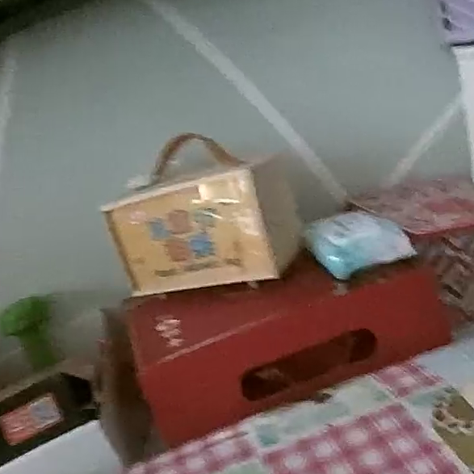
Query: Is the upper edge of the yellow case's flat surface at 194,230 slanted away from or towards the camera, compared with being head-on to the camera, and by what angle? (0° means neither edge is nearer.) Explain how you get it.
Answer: Normal (right, down, forward): x=-0.38, y=0.34, z=-0.86
Result: Towards the camera by 22°.
